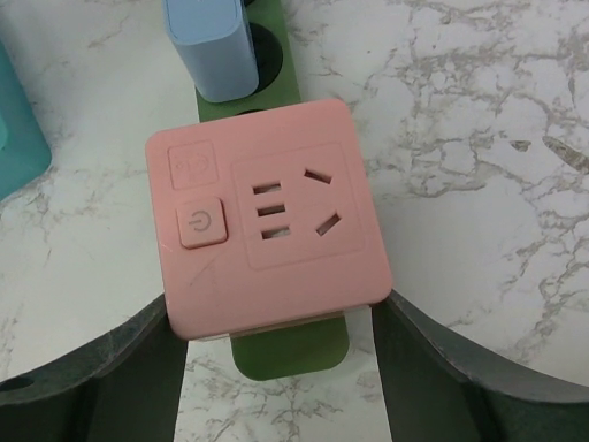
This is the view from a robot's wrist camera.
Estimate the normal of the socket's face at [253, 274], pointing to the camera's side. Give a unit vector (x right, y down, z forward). x=-0.01, y=-0.27, z=-0.96
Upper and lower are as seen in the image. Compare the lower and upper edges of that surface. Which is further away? the upper edge
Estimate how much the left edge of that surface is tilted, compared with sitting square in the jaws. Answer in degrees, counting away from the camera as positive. 1
